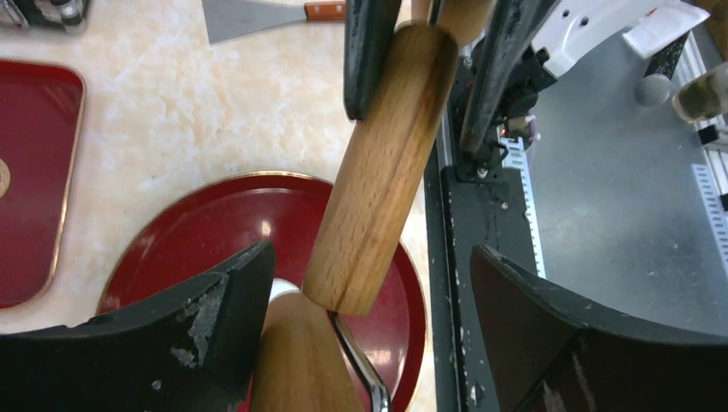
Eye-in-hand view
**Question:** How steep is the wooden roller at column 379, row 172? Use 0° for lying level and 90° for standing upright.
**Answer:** 25 deg.

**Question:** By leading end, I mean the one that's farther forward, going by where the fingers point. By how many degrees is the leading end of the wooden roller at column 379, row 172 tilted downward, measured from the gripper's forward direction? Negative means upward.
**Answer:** -42

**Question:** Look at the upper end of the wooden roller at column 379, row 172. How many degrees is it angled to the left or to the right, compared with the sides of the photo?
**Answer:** 20 deg right.

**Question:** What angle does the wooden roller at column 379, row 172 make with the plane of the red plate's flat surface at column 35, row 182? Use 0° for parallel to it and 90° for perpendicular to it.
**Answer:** 25 deg.

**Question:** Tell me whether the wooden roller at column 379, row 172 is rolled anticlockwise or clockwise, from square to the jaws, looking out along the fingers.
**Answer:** Clockwise.

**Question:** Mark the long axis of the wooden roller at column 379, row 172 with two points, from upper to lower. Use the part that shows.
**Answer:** column 433, row 26 and column 330, row 309

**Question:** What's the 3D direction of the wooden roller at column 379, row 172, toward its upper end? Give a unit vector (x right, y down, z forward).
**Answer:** [0.34, -0.94, -0.04]

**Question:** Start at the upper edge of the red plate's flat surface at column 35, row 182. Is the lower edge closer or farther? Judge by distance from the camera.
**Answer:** Closer.

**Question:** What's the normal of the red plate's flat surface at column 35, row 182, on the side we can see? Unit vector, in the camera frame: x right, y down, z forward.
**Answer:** [0.26, -0.31, -0.91]

